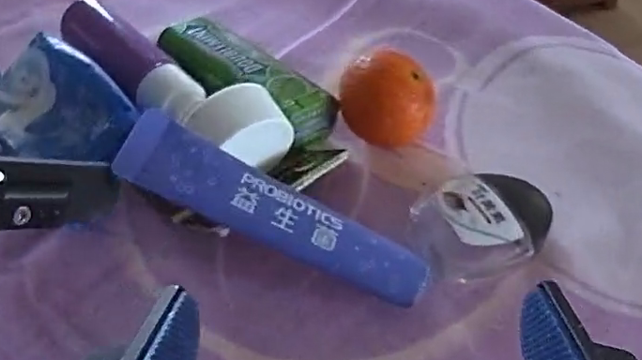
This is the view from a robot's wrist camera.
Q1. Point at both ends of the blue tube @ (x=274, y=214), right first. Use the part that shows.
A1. (x=425, y=287) and (x=125, y=135)

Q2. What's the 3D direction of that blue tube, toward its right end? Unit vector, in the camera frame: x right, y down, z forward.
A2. [0.86, 0.45, 0.22]

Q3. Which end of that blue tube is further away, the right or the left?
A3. right

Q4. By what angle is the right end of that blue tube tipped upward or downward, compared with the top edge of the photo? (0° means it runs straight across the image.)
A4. 27 degrees down

